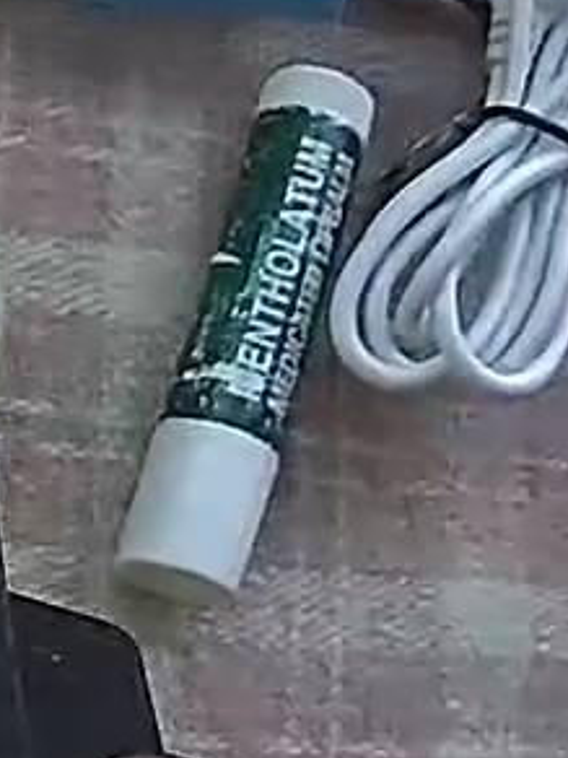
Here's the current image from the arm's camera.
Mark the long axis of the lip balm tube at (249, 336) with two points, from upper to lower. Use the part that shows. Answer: (326, 65) and (164, 605)
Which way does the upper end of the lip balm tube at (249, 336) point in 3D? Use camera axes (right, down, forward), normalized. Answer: (0.25, -0.90, 0.36)
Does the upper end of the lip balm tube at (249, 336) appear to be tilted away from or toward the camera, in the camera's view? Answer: away from the camera
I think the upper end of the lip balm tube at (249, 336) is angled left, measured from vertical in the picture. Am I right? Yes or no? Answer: no
